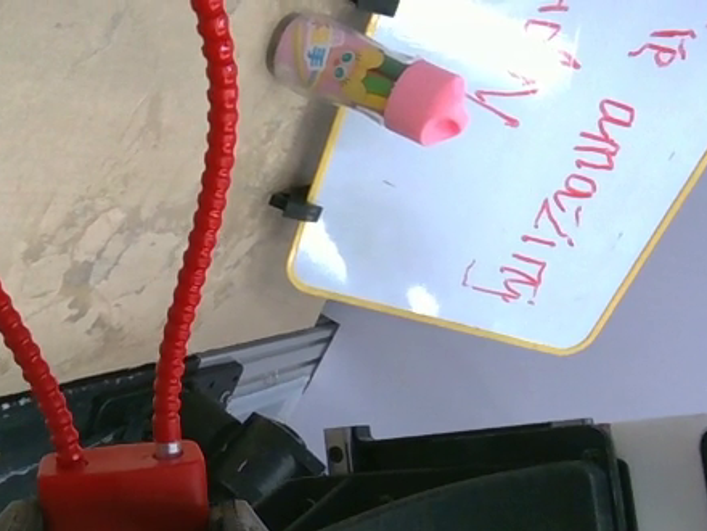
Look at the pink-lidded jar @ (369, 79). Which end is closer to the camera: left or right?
right
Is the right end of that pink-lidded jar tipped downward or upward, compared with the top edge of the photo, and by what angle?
down by 24 deg
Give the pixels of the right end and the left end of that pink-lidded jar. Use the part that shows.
(467, 122) and (273, 37)
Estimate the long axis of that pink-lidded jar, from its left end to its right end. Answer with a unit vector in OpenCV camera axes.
x=0.81, y=0.49, z=-0.33
